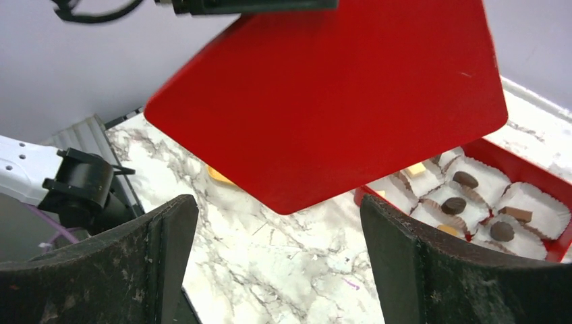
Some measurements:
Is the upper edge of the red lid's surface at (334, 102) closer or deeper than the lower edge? closer
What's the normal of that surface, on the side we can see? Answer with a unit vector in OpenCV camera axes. [0.03, 0.72, -0.69]
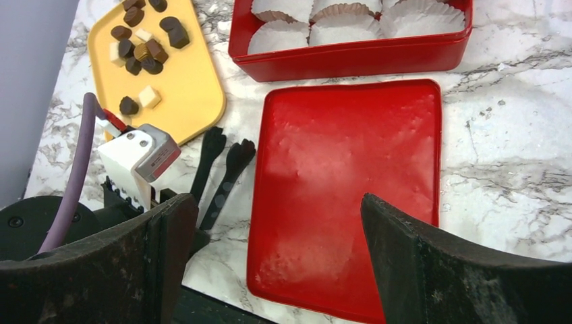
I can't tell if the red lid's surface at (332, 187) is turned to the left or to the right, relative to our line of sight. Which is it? left
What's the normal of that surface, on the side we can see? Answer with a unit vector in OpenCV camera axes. [-0.38, -0.16, -0.91]
